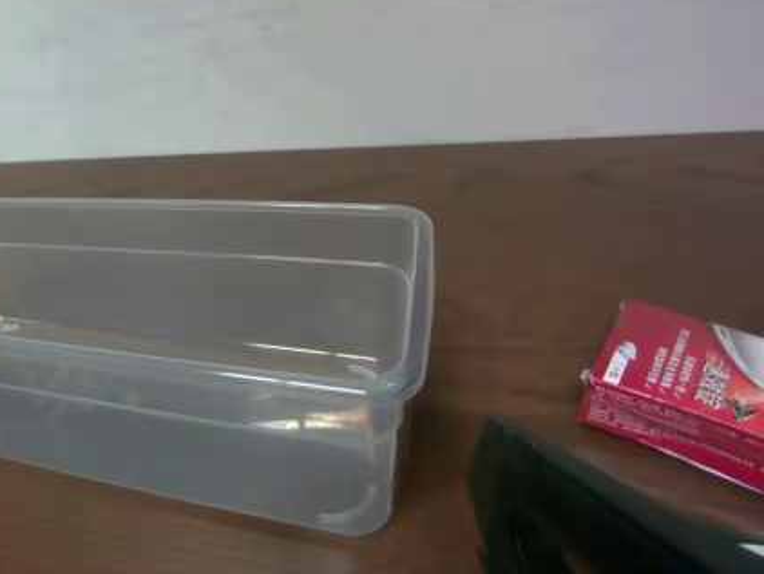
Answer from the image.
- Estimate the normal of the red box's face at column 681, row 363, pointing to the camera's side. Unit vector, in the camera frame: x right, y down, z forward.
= x=0.01, y=-0.81, z=-0.58
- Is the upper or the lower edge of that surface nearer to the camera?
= Lower
